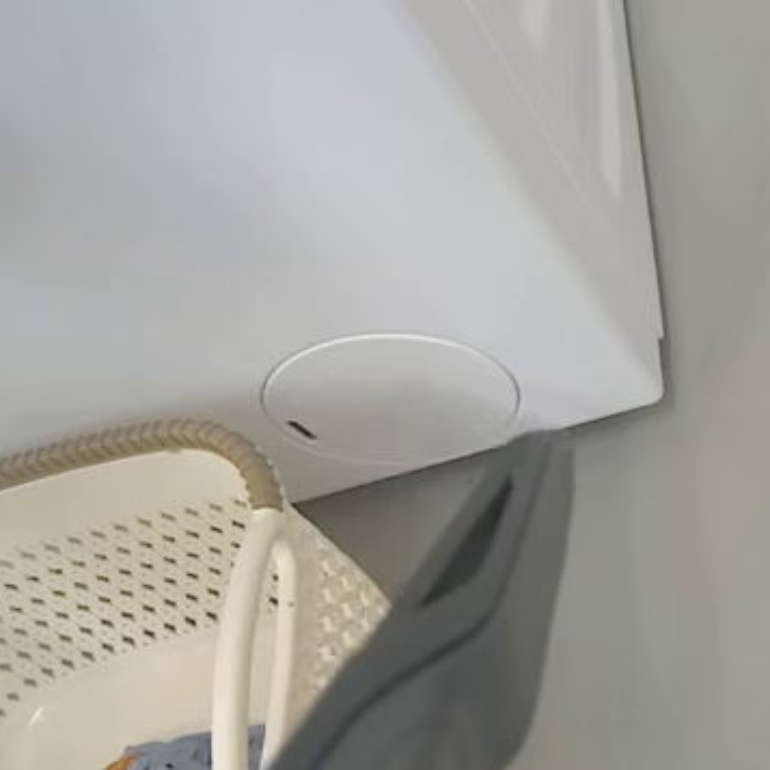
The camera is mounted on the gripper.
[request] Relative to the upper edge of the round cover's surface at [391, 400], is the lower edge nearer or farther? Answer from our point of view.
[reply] Farther
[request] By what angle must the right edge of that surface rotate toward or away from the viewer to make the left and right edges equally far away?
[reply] Turn it away from the viewer by 3°
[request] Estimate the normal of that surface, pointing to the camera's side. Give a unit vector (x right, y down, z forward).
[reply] (-0.03, 0.84, -0.54)
